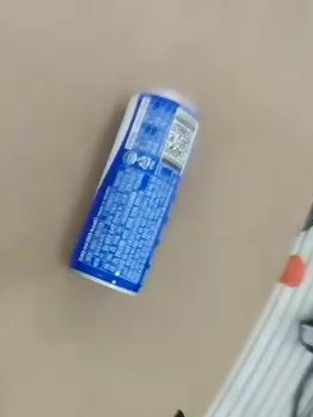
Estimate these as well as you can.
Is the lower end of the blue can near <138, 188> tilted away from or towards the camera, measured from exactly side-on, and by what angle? towards the camera by 13 deg
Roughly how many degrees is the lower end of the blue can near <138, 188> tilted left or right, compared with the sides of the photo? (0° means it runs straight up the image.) left by 20 deg
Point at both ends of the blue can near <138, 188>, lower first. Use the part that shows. <103, 284> and <172, 91>
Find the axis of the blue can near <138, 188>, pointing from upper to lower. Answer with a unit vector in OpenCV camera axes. (-0.34, 0.92, -0.18)
